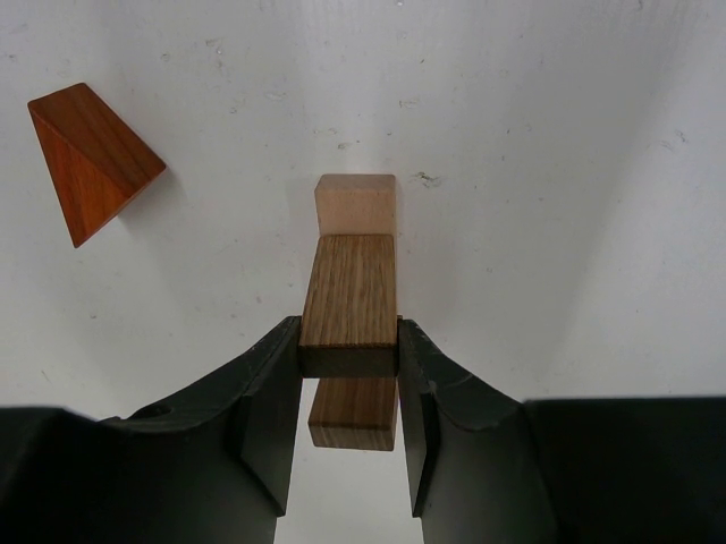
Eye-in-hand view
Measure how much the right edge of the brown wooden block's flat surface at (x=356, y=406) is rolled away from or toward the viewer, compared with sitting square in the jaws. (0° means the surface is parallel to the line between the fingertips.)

4 degrees toward

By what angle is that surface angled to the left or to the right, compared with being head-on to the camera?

7 degrees left

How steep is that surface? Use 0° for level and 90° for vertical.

79 degrees

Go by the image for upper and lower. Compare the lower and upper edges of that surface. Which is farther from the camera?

upper

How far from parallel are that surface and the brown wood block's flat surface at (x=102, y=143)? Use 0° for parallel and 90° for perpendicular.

57 degrees

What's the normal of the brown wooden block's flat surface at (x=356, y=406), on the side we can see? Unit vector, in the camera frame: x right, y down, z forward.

x=-0.09, y=-0.68, z=-0.72

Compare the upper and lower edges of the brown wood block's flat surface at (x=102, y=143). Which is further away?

upper

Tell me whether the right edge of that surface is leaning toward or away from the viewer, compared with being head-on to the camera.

away

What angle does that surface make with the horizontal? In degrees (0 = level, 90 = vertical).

89 degrees

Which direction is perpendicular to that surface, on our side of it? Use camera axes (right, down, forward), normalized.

x=0.79, y=-0.42, z=-0.45

